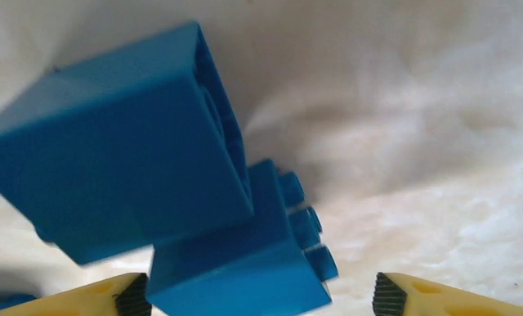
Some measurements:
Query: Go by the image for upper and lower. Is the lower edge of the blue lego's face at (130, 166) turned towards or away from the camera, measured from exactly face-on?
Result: away
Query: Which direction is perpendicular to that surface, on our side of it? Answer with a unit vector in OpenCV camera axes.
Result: (0.14, 0.56, -0.82)
